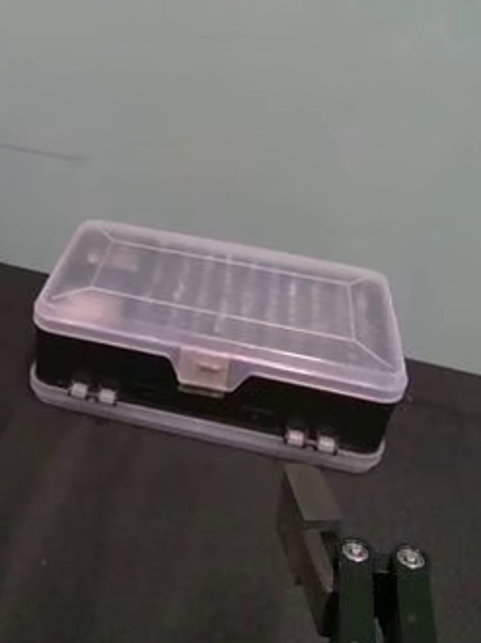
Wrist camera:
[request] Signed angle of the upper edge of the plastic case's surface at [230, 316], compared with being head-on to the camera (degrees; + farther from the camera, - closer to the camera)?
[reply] 55
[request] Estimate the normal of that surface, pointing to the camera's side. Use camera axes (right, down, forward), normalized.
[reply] x=0.18, y=-0.80, z=-0.57
